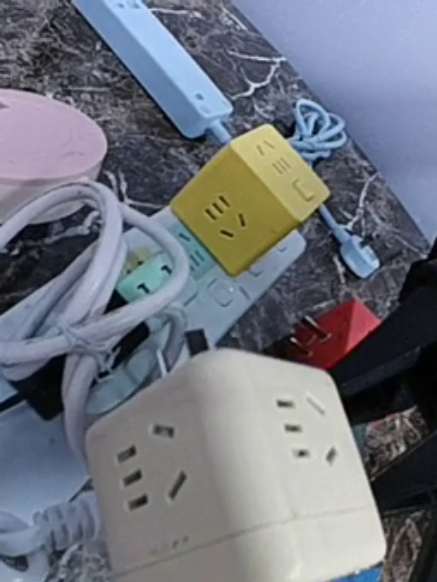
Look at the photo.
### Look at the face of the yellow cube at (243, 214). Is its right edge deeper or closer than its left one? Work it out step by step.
Normal (right, down, forward): x=-0.39, y=0.42, z=-0.82
Result: closer

